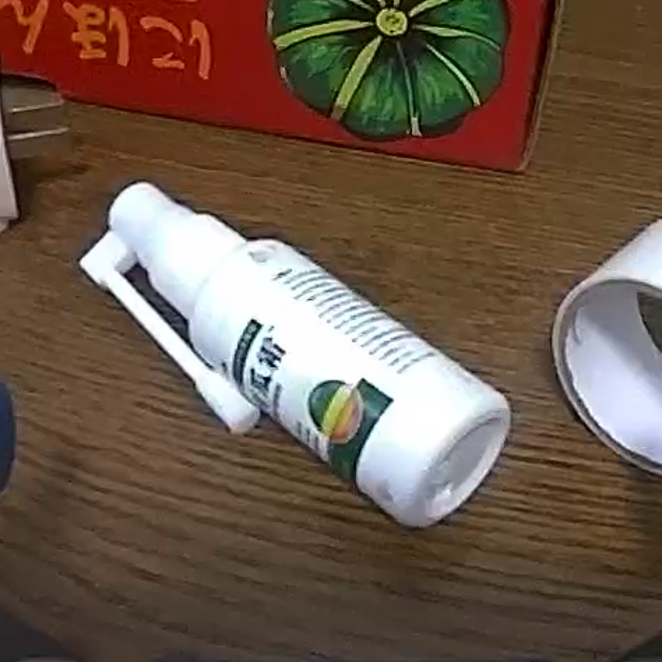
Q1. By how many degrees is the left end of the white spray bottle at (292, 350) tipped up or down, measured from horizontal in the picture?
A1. up by 36 degrees

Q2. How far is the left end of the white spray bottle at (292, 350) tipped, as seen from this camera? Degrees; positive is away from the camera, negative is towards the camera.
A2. 39

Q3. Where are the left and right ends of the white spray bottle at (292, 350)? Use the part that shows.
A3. (105, 211) and (483, 483)

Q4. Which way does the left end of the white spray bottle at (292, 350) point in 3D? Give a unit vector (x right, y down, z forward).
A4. x=-0.67, y=-0.45, z=0.59

